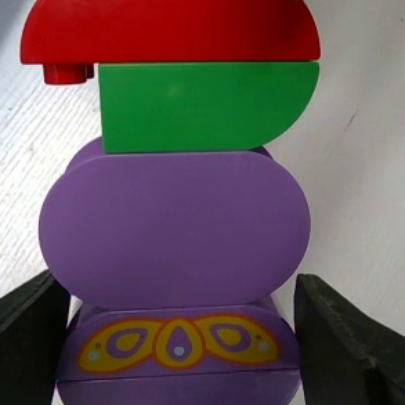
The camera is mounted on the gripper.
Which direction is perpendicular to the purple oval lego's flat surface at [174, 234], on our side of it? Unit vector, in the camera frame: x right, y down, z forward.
(0.10, 0.32, -0.94)

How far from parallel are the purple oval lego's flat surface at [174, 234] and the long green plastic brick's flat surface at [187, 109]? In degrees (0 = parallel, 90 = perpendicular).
1°

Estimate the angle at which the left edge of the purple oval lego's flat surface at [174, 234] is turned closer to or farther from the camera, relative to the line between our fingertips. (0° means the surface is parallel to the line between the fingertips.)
6° closer

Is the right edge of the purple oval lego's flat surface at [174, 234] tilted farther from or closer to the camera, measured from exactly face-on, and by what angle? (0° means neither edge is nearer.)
3° farther

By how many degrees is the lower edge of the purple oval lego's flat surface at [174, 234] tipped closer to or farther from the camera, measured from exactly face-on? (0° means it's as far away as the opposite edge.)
22° farther

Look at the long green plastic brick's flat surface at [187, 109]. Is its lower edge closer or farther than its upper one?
Farther

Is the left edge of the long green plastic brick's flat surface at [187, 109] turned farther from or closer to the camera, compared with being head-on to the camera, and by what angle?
5° closer

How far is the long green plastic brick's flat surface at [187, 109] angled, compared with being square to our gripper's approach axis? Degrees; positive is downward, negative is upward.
-30

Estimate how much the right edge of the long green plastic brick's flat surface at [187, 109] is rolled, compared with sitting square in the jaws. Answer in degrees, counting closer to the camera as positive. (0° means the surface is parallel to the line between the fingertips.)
-6

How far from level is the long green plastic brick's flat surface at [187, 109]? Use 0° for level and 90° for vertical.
24°

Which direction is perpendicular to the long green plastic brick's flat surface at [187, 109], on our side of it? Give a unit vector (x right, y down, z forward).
(0.11, 0.31, -0.95)

